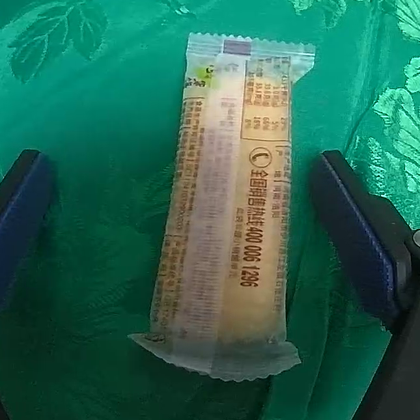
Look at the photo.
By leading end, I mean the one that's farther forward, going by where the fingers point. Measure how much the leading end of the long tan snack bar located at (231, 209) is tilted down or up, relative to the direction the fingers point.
38 deg up
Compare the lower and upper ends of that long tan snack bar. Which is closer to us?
lower
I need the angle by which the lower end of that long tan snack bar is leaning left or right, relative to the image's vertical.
6 deg left
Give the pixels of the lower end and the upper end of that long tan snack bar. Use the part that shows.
(209, 379) and (244, 35)
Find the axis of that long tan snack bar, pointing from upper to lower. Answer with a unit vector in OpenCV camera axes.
(-0.11, 0.96, -0.27)
